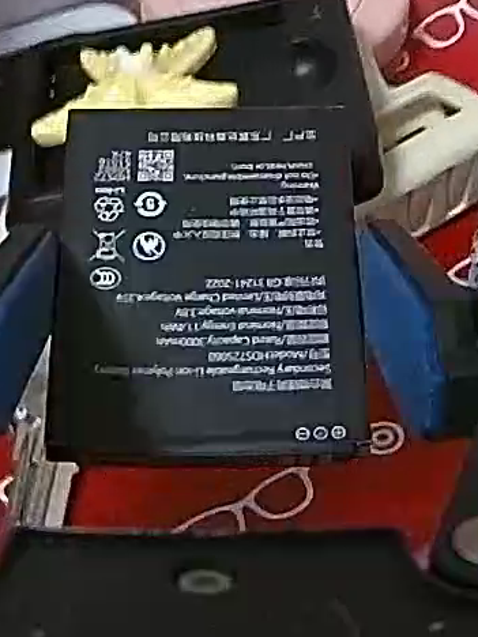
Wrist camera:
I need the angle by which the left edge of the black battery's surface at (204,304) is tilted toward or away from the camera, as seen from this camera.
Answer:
5° away
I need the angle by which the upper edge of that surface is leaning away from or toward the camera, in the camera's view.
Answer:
25° away
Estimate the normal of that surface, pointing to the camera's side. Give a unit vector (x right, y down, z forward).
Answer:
[-0.05, -0.40, -0.91]
